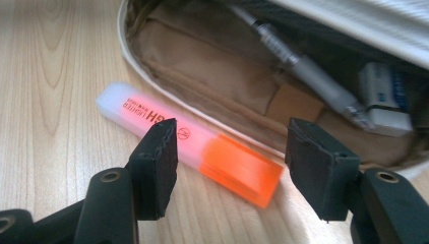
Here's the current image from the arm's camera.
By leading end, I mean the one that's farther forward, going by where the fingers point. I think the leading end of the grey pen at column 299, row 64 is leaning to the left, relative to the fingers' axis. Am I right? yes
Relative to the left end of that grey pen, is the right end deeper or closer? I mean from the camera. closer
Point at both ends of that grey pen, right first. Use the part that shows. column 372, row 129 and column 231, row 4
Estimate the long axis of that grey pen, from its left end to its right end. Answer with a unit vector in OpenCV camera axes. [0.56, 0.73, -0.39]
